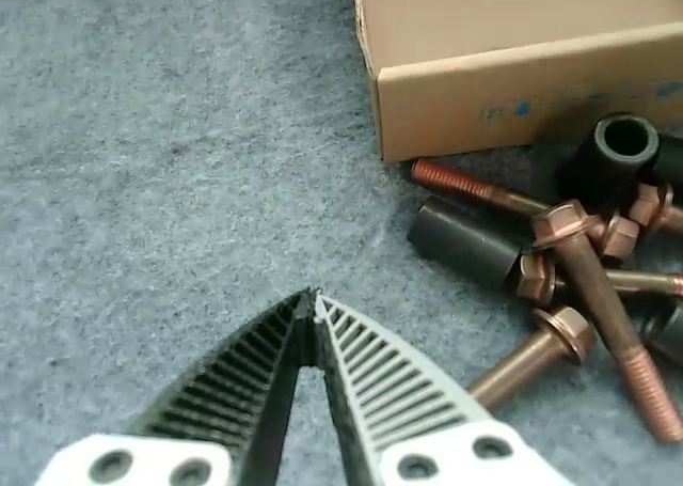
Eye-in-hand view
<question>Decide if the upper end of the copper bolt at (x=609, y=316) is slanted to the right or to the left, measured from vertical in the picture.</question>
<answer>To the left.</answer>
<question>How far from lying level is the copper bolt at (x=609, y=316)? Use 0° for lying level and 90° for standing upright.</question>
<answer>18 deg.</answer>
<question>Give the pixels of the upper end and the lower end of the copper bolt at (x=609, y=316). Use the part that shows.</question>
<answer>(x=551, y=208) and (x=674, y=442)</answer>
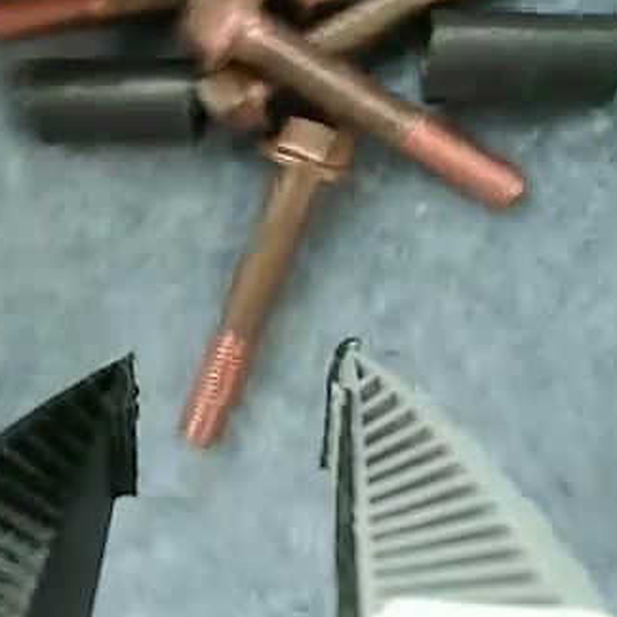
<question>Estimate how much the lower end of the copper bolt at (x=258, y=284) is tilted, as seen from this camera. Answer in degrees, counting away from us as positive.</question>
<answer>18</answer>
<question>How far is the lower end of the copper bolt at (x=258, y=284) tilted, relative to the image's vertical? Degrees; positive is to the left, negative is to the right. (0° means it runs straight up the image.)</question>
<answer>22</answer>
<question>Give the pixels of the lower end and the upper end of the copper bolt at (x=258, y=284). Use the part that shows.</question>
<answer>(x=193, y=444) and (x=322, y=124)</answer>
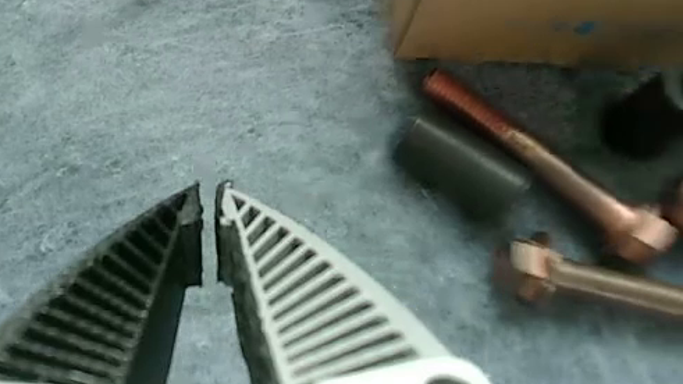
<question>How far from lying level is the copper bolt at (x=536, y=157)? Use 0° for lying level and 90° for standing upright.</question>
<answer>5 deg.</answer>
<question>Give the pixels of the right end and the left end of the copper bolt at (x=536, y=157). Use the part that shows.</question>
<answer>(x=662, y=253) and (x=428, y=75)</answer>
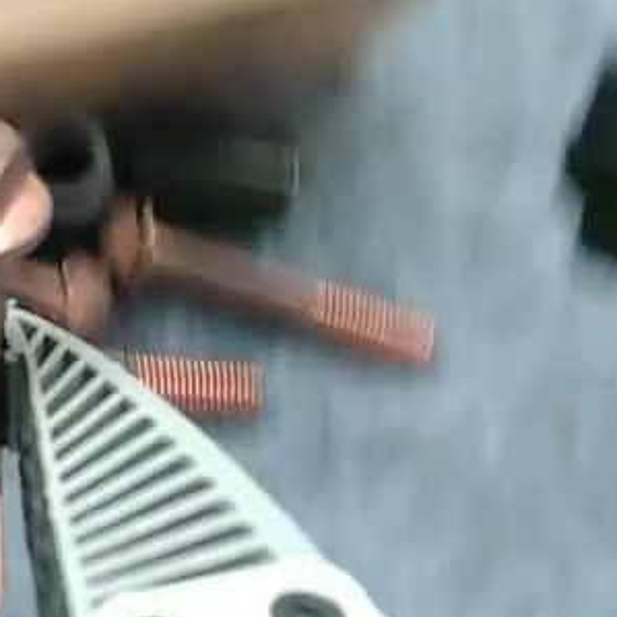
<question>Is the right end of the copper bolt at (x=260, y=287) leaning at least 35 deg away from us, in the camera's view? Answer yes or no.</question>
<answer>No.</answer>
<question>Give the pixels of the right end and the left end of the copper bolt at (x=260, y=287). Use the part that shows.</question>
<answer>(x=435, y=345) and (x=104, y=235)</answer>
